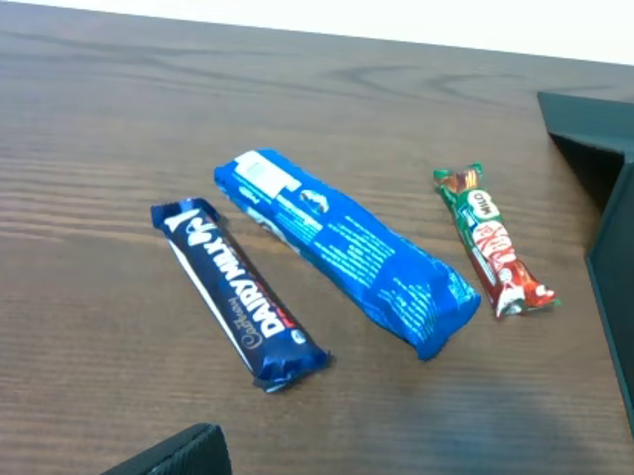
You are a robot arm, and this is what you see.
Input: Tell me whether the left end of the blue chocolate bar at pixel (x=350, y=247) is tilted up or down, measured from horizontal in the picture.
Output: Up
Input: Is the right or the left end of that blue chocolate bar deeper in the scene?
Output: The left end
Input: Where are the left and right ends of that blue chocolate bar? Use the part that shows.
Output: (x=227, y=155) and (x=461, y=330)
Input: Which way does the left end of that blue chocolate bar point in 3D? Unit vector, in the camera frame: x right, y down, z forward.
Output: [-0.68, -0.52, 0.52]
